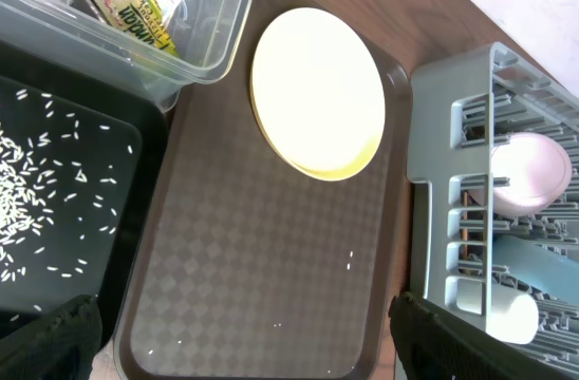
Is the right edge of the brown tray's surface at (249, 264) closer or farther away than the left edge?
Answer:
farther away
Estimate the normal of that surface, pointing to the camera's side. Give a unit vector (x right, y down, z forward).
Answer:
x=0.60, y=-0.05, z=-0.80
